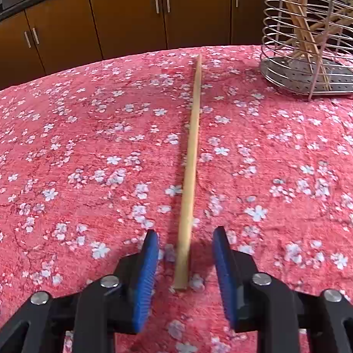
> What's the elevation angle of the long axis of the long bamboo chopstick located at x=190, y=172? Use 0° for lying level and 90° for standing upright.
0 degrees.
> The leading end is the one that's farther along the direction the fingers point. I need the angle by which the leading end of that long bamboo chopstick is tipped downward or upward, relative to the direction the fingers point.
Upward by 36 degrees.
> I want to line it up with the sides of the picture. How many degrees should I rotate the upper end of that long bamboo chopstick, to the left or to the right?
Turn it to the left by 5 degrees.
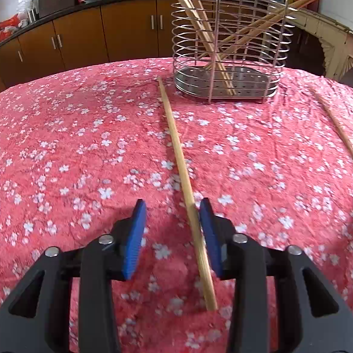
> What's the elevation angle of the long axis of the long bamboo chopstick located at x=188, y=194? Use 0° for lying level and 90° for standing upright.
1 degree.
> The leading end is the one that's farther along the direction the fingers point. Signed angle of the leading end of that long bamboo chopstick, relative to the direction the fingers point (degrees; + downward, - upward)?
-36
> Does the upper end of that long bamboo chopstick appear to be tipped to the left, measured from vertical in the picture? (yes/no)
Yes.
